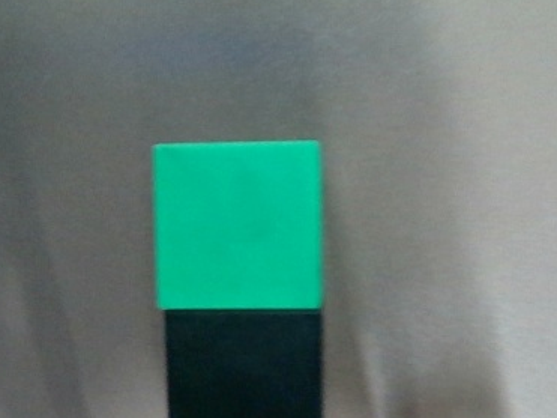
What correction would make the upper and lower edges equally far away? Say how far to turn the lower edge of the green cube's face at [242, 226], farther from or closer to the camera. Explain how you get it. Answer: Normal (right, down, forward): [-0.10, -0.09, -0.99]
Result: turn it 4 degrees farther from the camera
